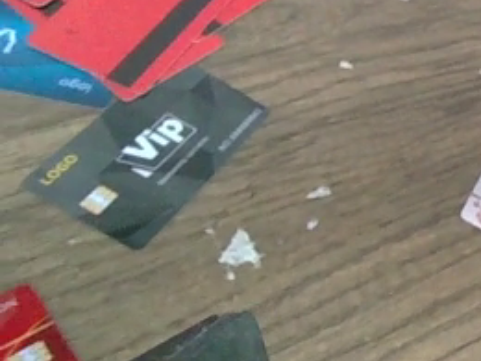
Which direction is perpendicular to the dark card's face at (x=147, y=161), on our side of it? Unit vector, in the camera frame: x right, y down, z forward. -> (0.03, -0.46, -0.89)
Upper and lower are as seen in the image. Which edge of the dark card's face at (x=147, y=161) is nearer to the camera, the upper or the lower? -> the lower edge
